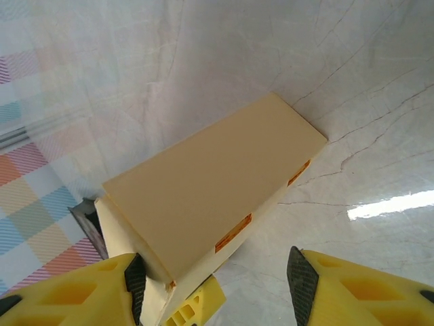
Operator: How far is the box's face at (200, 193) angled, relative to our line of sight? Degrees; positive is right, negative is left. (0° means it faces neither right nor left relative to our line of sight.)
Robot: 10
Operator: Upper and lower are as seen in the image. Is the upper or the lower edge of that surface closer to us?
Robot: lower
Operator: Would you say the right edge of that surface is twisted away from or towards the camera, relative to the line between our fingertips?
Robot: away
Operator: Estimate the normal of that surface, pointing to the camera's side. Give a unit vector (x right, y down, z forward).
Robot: (0.21, -0.55, -0.81)
